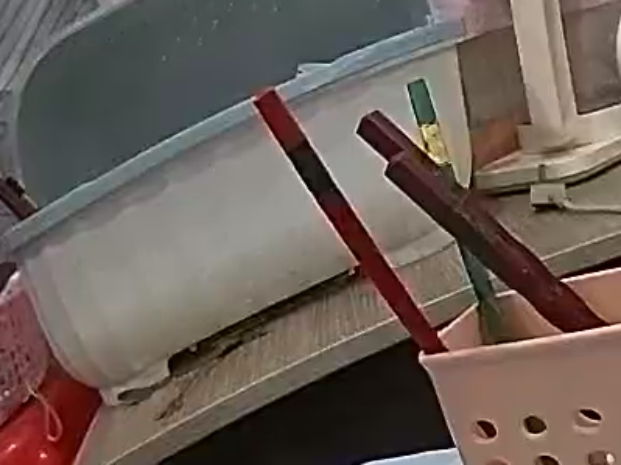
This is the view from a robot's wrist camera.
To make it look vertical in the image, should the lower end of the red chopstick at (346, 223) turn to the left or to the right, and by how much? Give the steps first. Ends: lower (438, 355); upper (261, 90)
Result: Turn it left by 34°.
